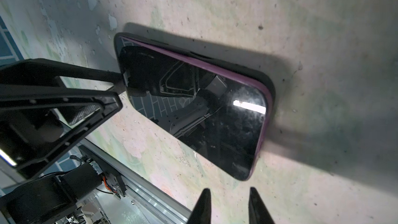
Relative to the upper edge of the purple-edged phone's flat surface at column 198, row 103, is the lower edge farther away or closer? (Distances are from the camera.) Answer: Farther away
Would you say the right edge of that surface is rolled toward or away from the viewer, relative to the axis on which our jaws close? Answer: Toward the viewer
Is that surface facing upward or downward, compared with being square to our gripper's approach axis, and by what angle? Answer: 1 degree downward
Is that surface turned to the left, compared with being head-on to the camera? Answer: Yes
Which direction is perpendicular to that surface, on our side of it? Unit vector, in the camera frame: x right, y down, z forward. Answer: (-0.63, 0.42, -0.65)
